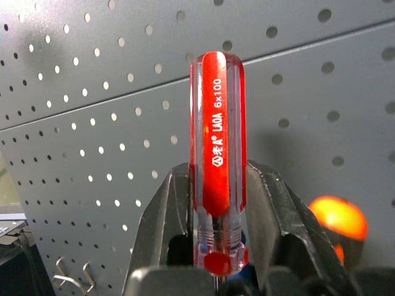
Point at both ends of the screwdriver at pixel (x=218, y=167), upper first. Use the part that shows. (x=216, y=51) and (x=220, y=290)
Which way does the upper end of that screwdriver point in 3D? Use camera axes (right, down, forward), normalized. (-0.02, -1.00, 0.04)
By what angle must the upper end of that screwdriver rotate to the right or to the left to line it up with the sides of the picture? turn it 1 degree right
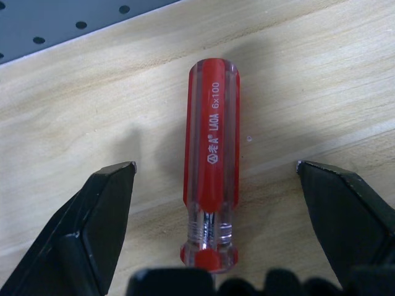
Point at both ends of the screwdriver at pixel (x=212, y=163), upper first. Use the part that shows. (x=214, y=58) and (x=210, y=273)
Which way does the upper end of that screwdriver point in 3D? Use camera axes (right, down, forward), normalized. (0.03, -0.99, 0.16)
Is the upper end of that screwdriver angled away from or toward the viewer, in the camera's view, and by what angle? 6 degrees away
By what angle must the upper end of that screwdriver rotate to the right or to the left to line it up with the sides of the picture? turn it 1 degree left
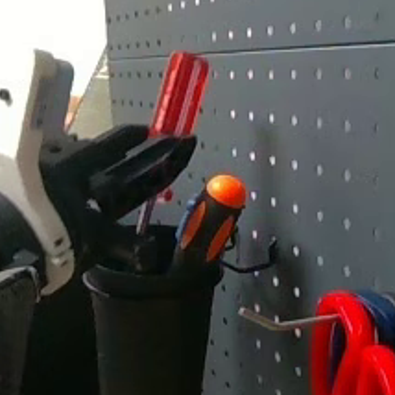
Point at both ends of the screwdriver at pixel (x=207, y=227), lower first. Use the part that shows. (x=181, y=277) and (x=234, y=176)
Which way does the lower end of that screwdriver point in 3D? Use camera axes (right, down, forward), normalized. (-0.41, 0.80, 0.45)
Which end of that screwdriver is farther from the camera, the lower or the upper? lower
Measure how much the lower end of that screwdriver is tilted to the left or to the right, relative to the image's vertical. 28 degrees left
